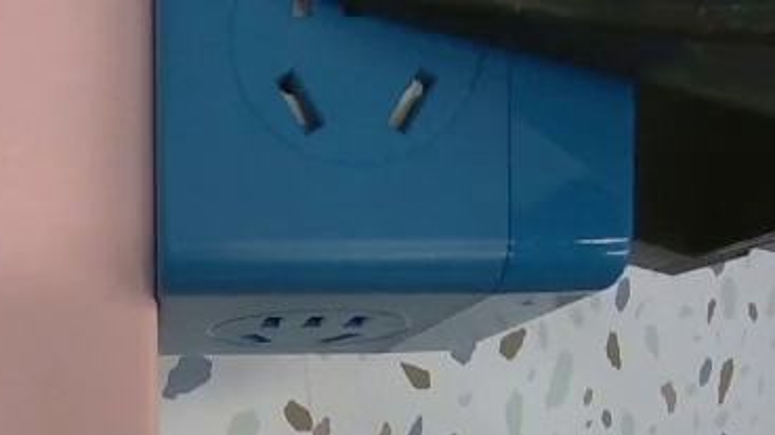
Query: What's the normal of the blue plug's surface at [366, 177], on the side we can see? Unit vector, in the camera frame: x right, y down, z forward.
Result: (0.33, -0.26, -0.91)
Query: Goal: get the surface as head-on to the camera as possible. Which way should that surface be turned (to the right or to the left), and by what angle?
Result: Turn it left by 18°
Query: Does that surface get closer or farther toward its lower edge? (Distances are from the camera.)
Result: Closer
